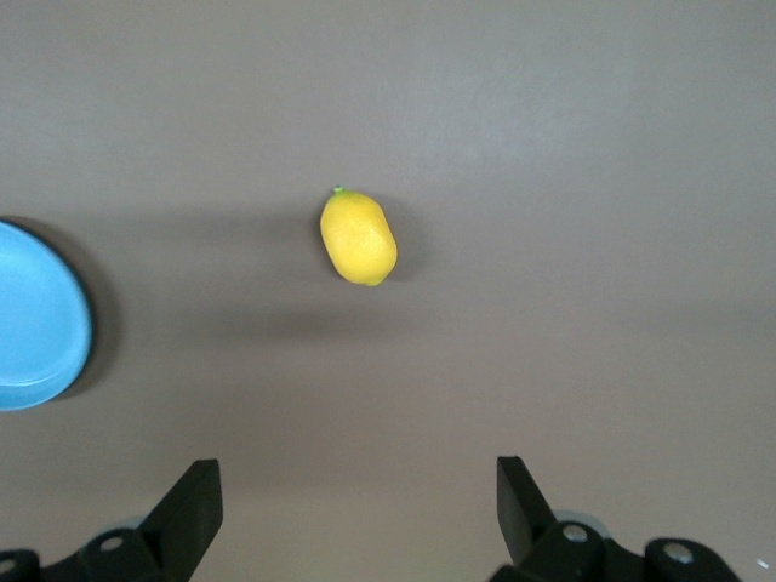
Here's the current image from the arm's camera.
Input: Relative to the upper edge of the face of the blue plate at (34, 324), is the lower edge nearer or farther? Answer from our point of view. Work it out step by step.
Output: Normal (right, down, forward): (-0.04, 0.25, -0.97)
Result: farther
